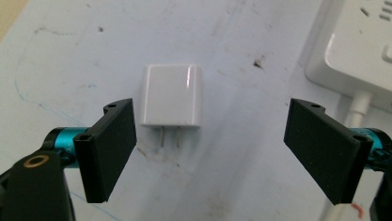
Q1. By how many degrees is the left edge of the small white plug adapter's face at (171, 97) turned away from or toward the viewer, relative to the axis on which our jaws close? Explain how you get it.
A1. Normal (right, down, forward): (-0.04, -0.18, -0.98)
Line between the fingertips: (1.00, 0.01, 0.02)
Result: 3° away from the viewer

